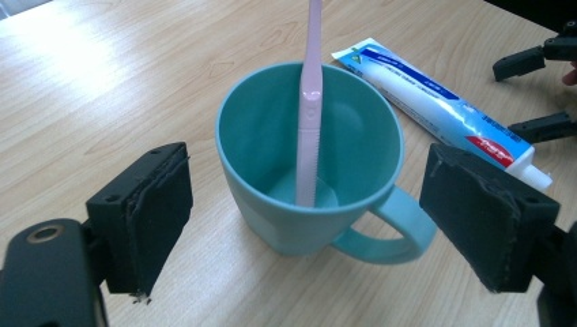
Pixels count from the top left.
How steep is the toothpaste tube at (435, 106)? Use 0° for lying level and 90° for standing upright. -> 6 degrees
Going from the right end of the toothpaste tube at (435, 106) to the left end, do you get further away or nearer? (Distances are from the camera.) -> Further away
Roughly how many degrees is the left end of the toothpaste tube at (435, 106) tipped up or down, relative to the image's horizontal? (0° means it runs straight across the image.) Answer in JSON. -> {"direction": "up", "degrees": 35}
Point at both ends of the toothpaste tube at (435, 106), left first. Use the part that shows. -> (341, 41) and (548, 185)
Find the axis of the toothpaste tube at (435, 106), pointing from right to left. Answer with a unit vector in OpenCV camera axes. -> x=-0.59, y=-0.66, z=0.47
